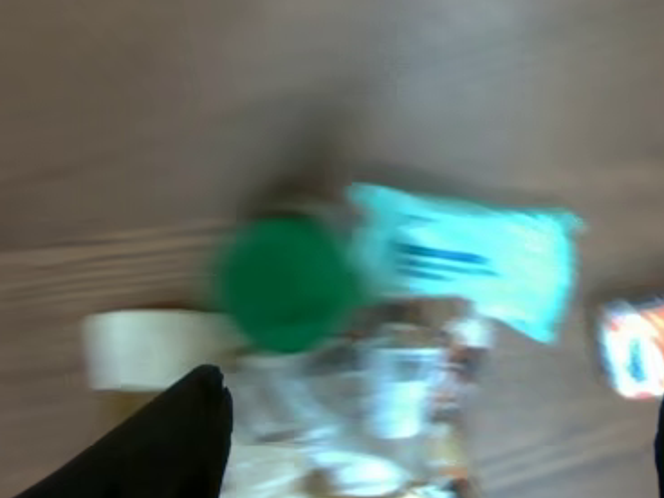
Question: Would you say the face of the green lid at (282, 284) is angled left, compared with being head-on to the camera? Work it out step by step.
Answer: Normal (right, down, forward): x=-0.07, y=0.25, z=-0.96
Result: yes

